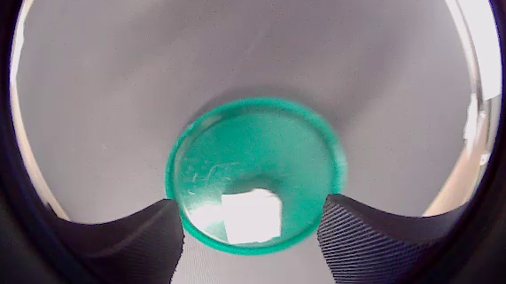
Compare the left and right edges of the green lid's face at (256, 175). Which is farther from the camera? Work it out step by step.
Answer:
Normal (right, down, forward): [0.13, 0.17, -0.98]
Result: the right edge
